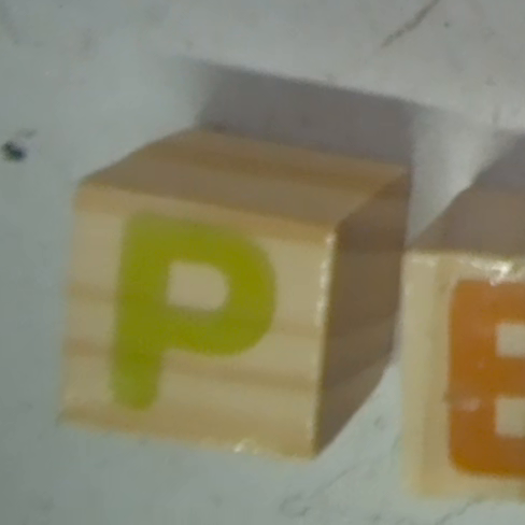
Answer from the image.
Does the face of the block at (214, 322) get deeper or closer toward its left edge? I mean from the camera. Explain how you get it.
Normal (right, down, forward): [-0.58, 0.43, -0.69]
Result: Deeper
